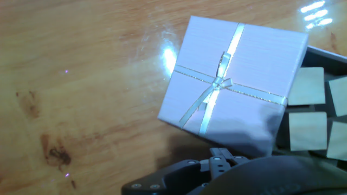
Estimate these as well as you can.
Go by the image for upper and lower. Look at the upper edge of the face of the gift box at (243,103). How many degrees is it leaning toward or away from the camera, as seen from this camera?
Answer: Away by 6 deg
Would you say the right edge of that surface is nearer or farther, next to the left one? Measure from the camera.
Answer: Nearer
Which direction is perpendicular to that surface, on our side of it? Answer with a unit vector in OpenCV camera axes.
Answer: (-0.42, -0.12, -0.90)
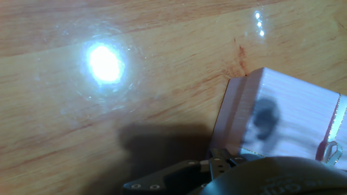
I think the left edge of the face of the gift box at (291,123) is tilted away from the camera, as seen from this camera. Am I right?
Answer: No
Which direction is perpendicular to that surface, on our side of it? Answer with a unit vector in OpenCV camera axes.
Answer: (0.19, 0.01, -0.98)
